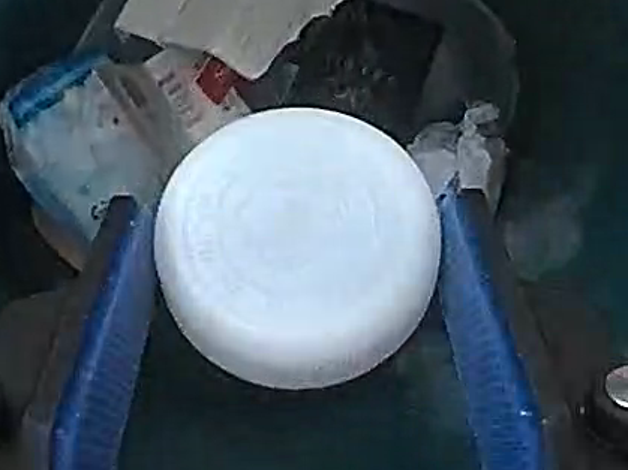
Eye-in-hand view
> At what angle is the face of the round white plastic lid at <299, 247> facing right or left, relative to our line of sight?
left by 2 deg
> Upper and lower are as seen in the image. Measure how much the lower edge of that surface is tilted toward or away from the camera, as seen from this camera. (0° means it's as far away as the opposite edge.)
toward by 16 deg
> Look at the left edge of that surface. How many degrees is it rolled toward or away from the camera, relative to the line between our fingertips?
away by 2 deg
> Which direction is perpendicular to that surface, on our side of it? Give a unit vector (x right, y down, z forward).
x=-0.02, y=-0.30, z=-0.96
